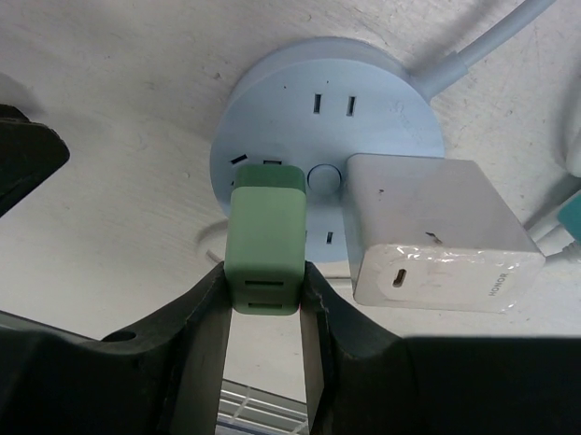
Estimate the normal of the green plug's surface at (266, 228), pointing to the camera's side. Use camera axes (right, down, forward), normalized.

(-0.01, -0.45, -0.89)

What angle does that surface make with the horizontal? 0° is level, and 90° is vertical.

64°

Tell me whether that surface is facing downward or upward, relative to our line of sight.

Upward

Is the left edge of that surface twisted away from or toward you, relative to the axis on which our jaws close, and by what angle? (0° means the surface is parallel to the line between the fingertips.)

2° away from me

